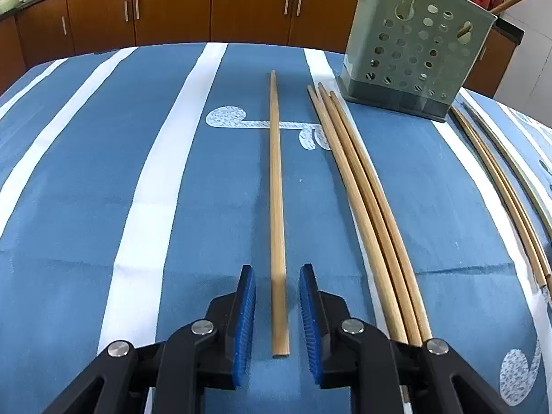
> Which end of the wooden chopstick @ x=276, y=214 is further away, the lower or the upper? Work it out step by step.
Ends: upper x=273, y=71; lower x=280, y=356
Axis, lower to upper (right, down, forward): x=-0.02, y=-0.79, z=0.62
Result: The upper end
